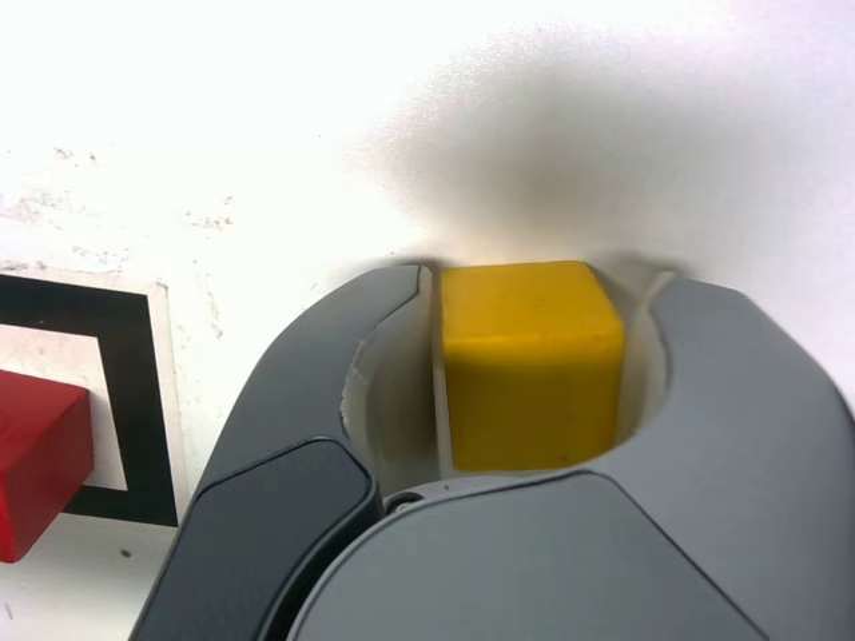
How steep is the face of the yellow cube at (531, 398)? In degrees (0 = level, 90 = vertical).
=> 5 degrees
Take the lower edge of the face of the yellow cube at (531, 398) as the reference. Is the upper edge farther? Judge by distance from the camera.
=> no
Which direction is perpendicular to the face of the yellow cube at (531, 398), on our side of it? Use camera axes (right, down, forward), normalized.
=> [-0.06, 0.42, -0.91]
